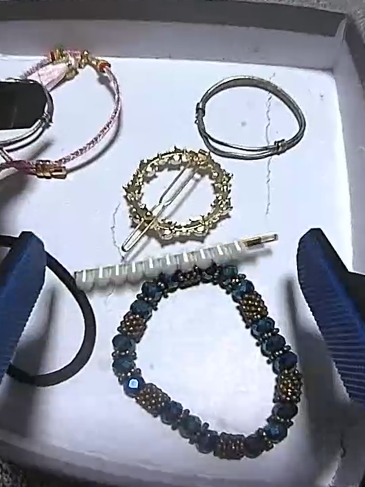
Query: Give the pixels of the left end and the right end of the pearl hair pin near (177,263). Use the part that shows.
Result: (74,282) and (278,239)
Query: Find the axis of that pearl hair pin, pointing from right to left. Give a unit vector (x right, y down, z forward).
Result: x=-0.98, y=0.20, z=-0.07
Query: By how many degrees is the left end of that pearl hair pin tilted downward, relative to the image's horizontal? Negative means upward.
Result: 12
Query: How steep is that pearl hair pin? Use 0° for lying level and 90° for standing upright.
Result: 1 degree
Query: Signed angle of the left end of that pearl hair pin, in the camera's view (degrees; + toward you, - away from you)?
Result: 3
